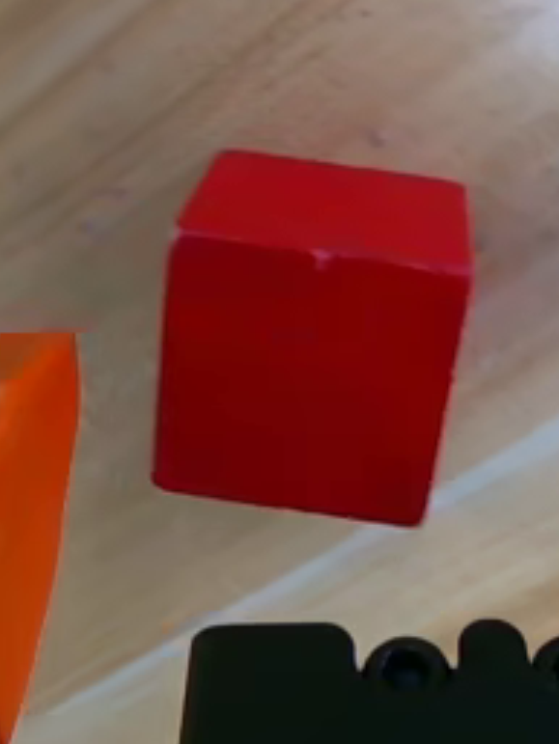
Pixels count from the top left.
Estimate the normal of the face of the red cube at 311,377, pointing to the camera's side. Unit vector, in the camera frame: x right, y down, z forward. [-0.11, 0.45, -0.88]
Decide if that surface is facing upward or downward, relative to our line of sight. Down
